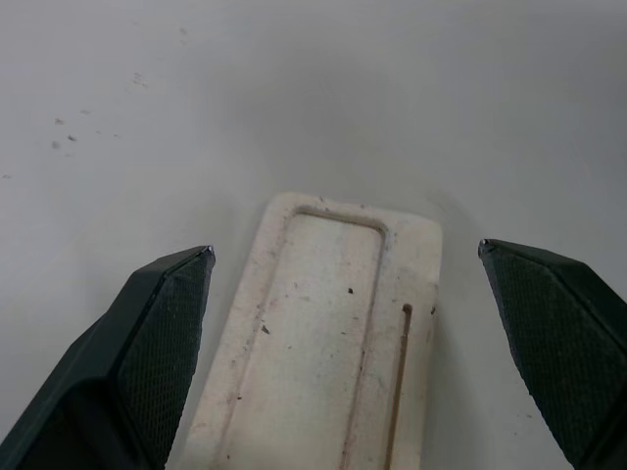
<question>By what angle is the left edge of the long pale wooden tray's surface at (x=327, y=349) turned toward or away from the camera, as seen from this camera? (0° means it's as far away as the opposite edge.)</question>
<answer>away by 1°</answer>
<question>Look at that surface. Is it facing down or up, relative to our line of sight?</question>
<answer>up</answer>
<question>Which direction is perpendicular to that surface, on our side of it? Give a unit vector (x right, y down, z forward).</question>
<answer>x=-0.06, y=-0.46, z=-0.88</answer>
